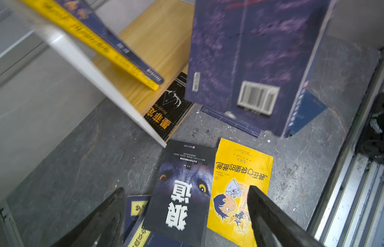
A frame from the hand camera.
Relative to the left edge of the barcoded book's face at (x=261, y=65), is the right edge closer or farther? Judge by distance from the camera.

closer

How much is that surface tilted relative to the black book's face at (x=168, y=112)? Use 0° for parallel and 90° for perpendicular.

54 deg

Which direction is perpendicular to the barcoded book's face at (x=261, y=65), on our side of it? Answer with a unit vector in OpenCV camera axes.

x=-0.76, y=0.16, z=-0.62

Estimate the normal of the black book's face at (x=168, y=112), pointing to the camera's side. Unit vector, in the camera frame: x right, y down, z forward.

x=-0.08, y=-0.35, z=-0.93

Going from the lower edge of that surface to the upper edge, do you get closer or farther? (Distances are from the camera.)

farther

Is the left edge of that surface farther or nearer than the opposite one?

farther

